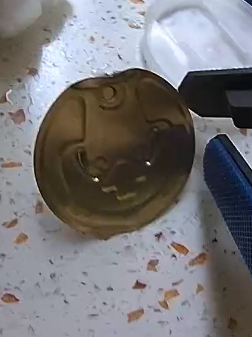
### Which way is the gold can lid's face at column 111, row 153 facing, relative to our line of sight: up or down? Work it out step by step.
Normal (right, down, forward): x=0.39, y=0.21, z=-0.89
Result: Down.

